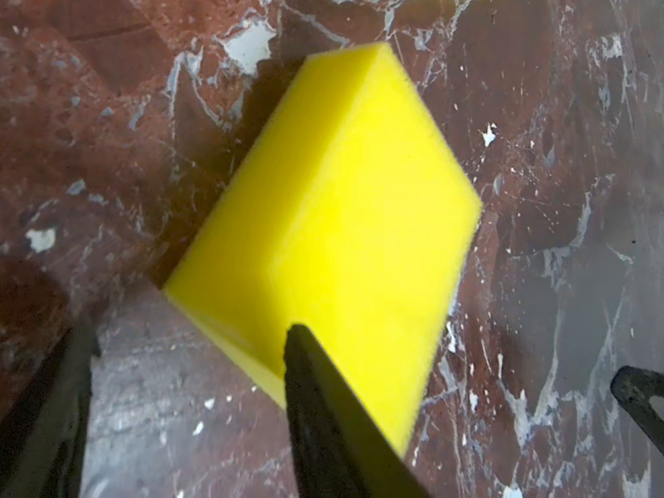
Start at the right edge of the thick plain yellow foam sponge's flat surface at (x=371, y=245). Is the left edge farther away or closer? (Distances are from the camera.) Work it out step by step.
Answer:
Normal (right, down, forward): (0.76, 0.12, -0.64)
Result: Closer
